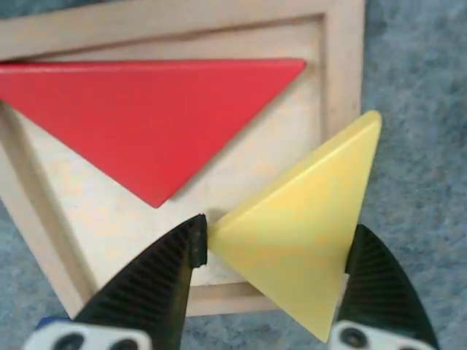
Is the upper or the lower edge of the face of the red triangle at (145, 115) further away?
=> The lower edge
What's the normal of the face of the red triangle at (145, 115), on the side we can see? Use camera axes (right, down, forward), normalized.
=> x=-0.01, y=0.48, z=-0.88
